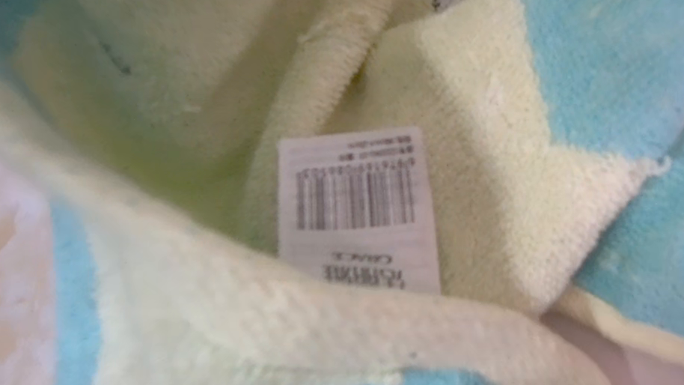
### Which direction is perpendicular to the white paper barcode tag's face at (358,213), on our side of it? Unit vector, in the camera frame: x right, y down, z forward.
x=-0.38, y=-0.20, z=-0.90

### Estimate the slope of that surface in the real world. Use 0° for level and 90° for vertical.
19°

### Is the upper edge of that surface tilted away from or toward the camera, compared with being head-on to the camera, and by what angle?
away from the camera by 10°

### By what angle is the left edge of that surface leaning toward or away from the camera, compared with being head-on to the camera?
away from the camera by 21°

